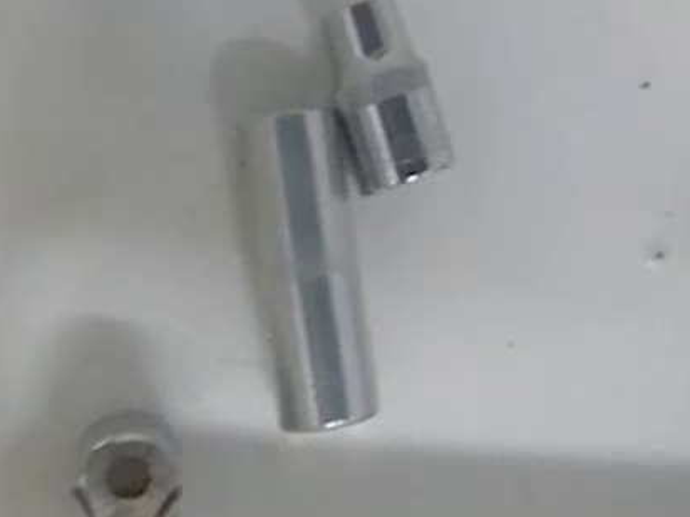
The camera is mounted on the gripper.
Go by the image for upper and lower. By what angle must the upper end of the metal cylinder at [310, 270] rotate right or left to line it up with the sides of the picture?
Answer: turn it 7° right
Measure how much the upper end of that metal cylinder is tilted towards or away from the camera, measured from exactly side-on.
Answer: 3° towards the camera
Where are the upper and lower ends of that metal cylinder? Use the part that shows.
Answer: [290, 112] and [329, 429]
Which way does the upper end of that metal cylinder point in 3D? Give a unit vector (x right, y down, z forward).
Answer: (-0.13, -0.99, -0.05)
